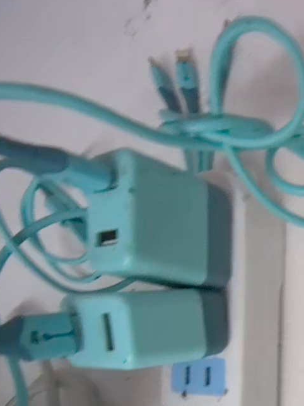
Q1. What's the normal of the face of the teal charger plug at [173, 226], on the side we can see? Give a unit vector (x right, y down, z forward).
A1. (0.55, -0.19, -0.82)

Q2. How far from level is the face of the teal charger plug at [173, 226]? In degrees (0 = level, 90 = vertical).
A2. 85 degrees.

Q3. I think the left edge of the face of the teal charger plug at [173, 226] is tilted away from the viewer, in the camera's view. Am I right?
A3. No.

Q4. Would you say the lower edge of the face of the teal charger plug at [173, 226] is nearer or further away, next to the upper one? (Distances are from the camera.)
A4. Nearer.

